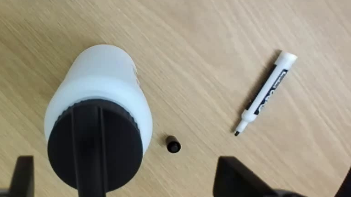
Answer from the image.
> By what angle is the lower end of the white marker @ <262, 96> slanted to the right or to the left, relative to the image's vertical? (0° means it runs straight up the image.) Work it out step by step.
Ends: lower <236, 136>; upper <291, 53>
Result: 34 degrees left
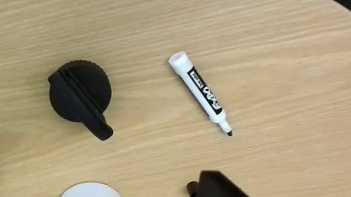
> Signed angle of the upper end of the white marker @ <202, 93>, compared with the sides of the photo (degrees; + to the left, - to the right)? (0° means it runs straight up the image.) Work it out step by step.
Ends: upper <175, 53>; lower <231, 135>
Result: 34
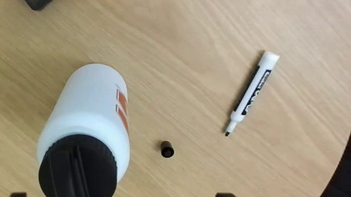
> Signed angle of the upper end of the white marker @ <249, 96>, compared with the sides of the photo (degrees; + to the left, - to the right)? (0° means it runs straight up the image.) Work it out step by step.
Ends: upper <274, 53>; lower <226, 135>
Result: -31
